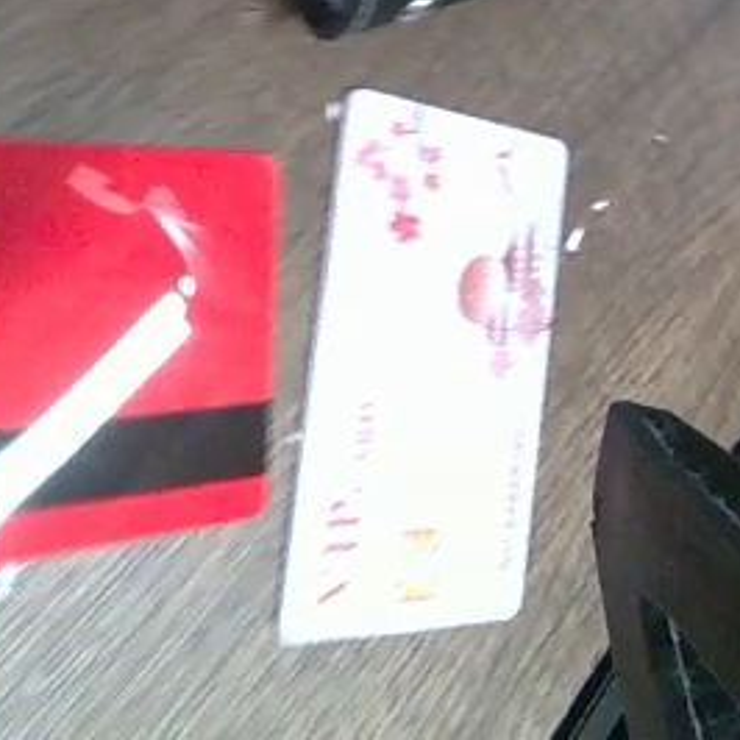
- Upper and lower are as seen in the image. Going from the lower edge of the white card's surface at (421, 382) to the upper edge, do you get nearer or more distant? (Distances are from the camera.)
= Nearer
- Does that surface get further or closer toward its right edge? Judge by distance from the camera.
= Further
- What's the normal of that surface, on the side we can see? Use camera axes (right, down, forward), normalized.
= [0.65, 0.16, -0.75]
